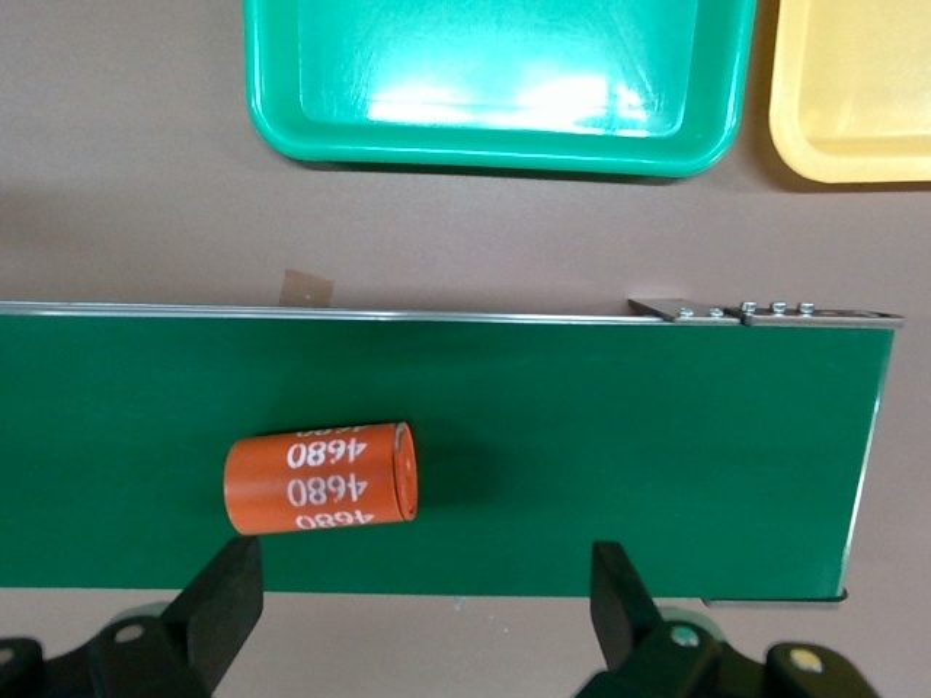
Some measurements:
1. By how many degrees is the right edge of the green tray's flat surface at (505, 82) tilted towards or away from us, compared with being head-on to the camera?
Away from us by 3 degrees.
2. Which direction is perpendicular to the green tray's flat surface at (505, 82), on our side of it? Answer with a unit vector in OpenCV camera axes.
[-0.01, 0.21, -0.98]
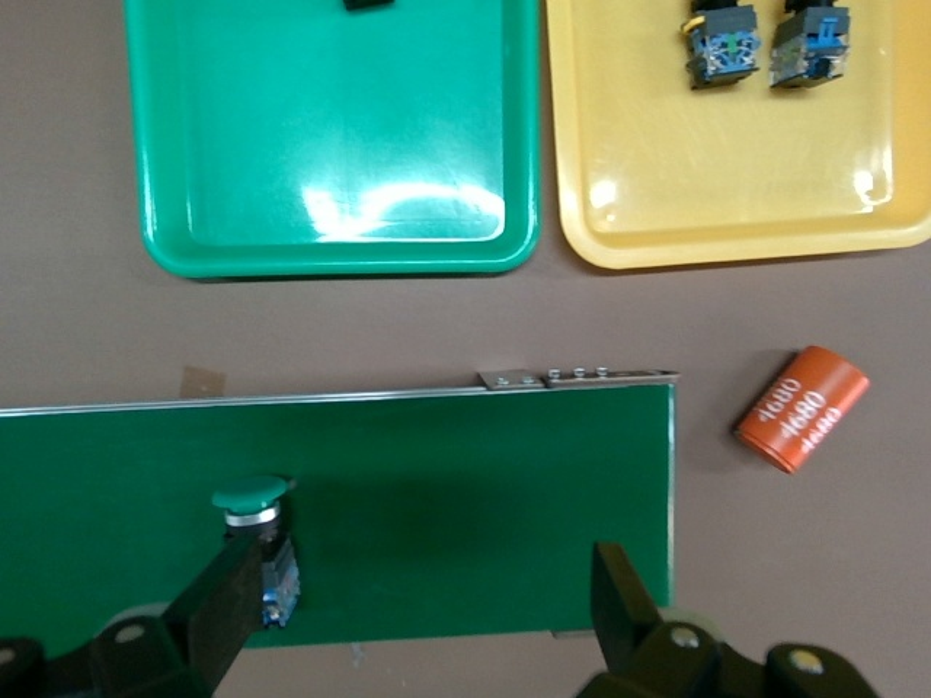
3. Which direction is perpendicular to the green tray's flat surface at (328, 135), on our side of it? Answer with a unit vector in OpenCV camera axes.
[0.04, 0.10, -0.99]
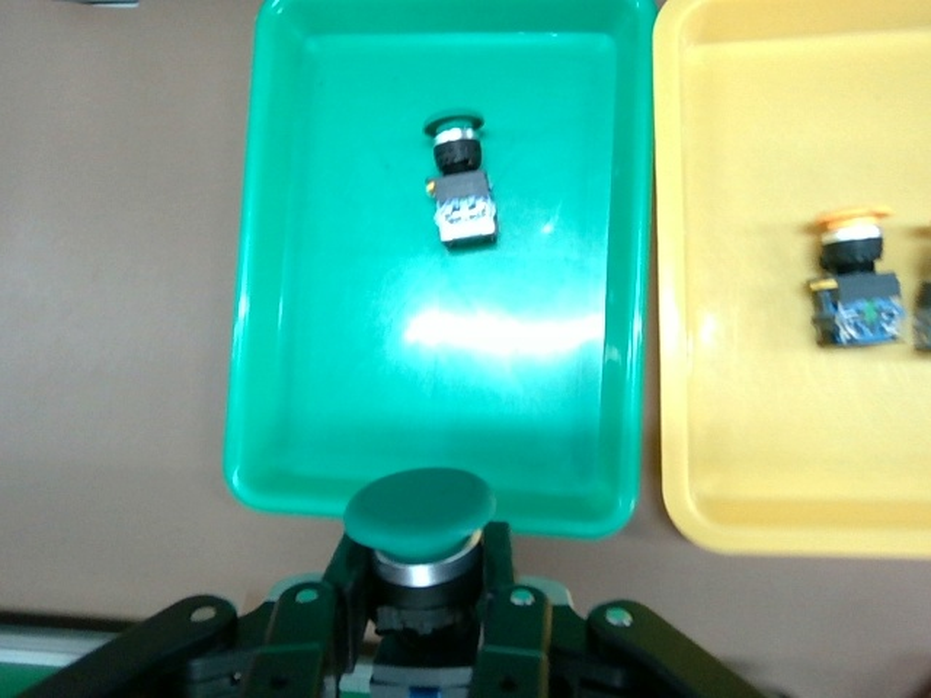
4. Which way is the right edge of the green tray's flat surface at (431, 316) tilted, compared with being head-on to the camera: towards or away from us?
Towards us.
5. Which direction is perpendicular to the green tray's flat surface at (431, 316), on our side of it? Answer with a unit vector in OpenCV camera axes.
[-0.10, -0.05, -0.99]
